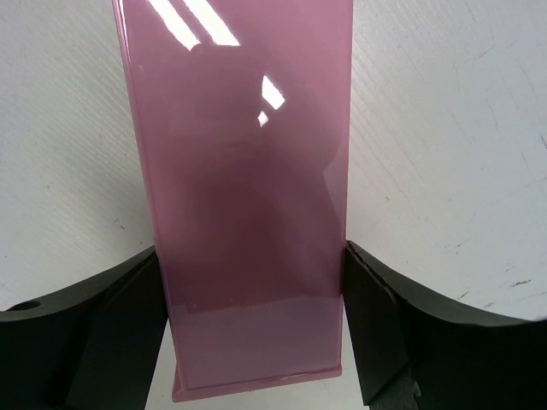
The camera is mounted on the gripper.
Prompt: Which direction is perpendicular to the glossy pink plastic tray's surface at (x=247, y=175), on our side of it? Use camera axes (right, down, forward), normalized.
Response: [0.16, 0.29, -0.94]

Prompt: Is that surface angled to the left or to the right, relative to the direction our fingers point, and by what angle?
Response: 11° right

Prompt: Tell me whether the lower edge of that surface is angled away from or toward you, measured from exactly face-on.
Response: Away

